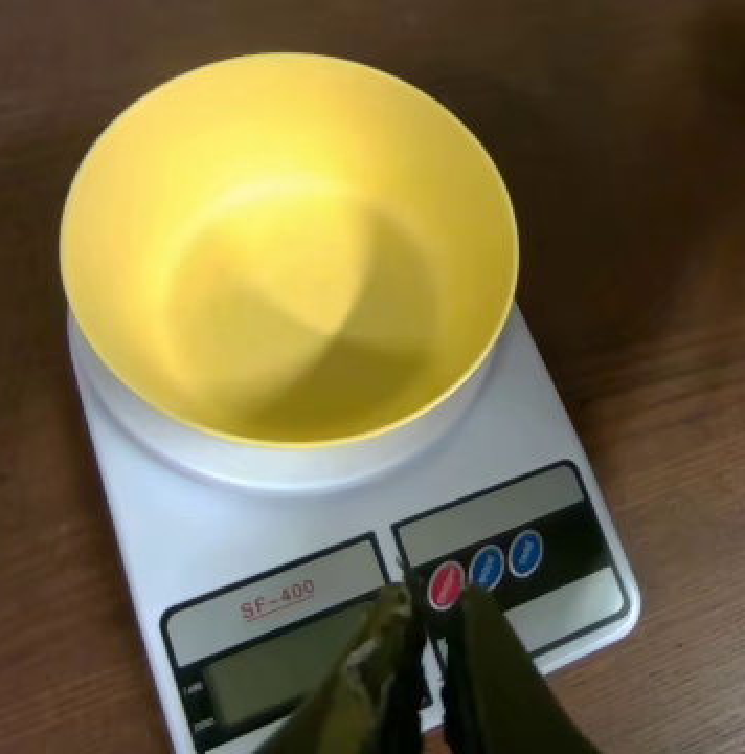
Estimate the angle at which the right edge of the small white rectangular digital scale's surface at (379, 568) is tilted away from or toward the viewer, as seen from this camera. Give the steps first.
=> Normal (right, down, forward): (0.09, -0.25, -0.96)
Result: away by 6 deg
